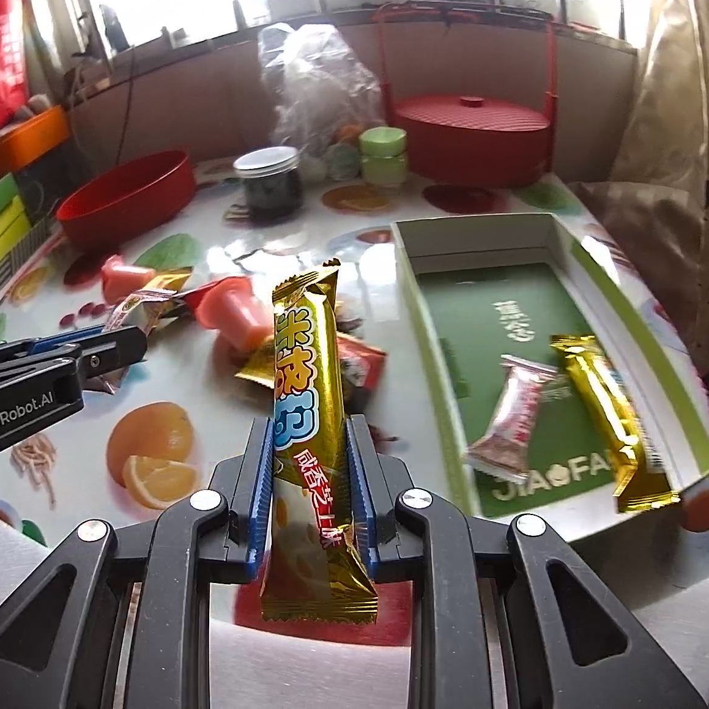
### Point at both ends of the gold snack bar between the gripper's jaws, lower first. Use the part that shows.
(314, 626) and (303, 261)

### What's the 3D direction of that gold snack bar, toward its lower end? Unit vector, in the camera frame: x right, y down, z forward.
(0.10, 0.84, -0.53)

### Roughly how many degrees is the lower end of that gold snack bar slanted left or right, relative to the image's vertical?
2 degrees right

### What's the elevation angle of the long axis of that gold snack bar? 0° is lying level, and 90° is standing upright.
9 degrees

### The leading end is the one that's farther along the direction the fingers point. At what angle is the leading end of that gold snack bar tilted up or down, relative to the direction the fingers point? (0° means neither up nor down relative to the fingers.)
39 degrees up

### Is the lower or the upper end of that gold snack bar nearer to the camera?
lower

